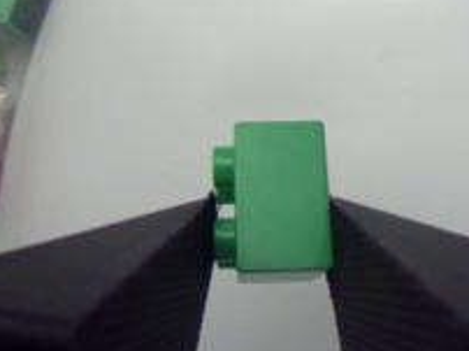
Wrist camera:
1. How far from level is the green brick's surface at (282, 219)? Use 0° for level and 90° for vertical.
18 deg.
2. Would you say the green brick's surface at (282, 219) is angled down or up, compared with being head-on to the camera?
Up.
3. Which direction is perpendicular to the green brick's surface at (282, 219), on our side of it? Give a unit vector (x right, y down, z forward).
[-0.02, -0.36, -0.93]
